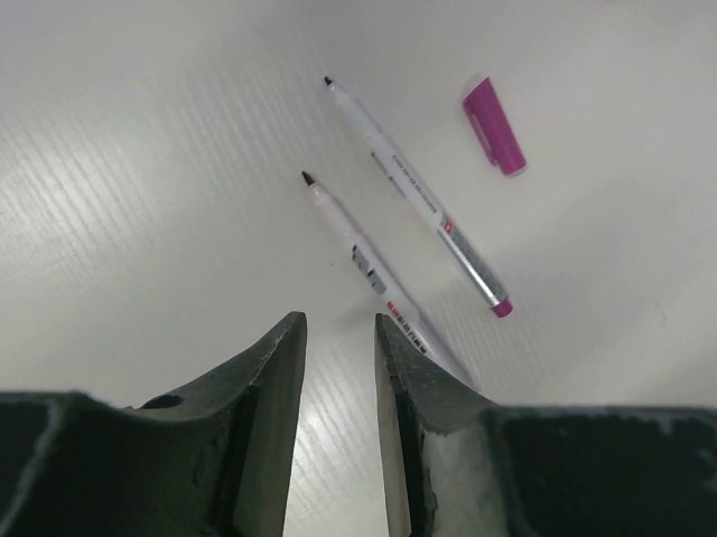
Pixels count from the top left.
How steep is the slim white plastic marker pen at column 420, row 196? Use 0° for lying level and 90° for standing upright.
3°.
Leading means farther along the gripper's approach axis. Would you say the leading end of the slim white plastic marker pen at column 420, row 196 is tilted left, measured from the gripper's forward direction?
Yes.
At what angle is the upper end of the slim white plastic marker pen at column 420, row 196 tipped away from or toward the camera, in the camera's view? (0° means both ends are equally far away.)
Toward the camera by 4°.
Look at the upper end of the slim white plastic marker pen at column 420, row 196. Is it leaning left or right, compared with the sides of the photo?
Left.
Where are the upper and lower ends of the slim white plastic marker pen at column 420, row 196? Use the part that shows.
column 326, row 77 and column 510, row 312
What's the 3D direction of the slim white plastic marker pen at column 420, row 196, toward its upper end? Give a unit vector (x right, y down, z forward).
(-0.63, -0.77, -0.10)
